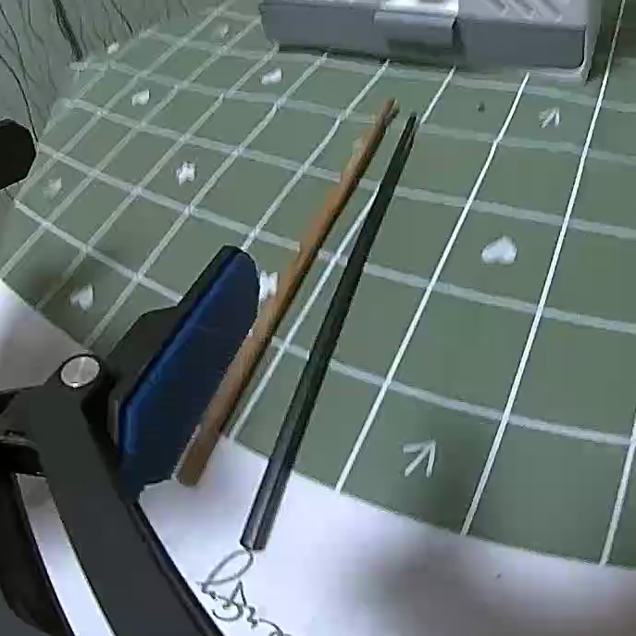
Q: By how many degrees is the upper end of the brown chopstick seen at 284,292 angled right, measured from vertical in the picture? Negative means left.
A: 29
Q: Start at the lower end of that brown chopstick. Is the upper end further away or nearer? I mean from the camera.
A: further away
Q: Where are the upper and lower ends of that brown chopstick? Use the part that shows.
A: 395,101 and 182,484
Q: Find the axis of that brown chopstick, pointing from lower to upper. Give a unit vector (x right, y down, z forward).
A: (0.43, -0.83, 0.37)
